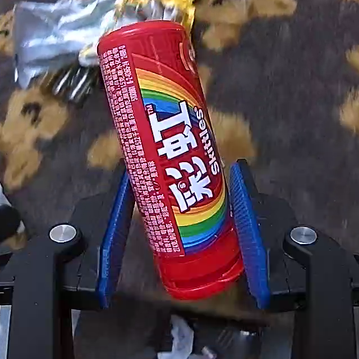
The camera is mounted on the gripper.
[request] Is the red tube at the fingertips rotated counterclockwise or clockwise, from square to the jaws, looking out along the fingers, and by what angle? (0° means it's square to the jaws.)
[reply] CCW by 14°
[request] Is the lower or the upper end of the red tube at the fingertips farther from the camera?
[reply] lower
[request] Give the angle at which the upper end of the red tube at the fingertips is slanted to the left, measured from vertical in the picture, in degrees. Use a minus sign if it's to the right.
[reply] 14
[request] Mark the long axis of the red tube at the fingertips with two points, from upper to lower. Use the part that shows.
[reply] (141, 22) and (208, 296)
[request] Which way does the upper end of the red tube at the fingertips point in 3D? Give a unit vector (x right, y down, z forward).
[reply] x=-0.23, y=-0.94, z=-0.24
